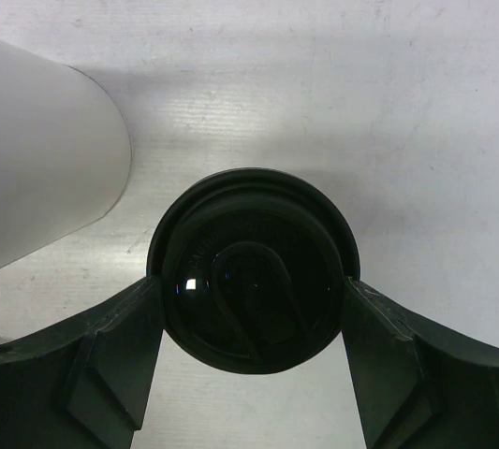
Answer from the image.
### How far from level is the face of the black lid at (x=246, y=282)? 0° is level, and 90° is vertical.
4°

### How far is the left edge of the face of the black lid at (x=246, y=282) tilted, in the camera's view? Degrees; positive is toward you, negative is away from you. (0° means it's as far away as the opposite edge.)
-1

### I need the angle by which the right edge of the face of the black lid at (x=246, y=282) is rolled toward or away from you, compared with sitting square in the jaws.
0°

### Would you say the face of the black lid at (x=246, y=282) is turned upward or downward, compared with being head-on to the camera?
Down

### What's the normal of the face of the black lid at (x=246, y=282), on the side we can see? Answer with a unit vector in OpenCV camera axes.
[-0.01, 0.13, -0.99]

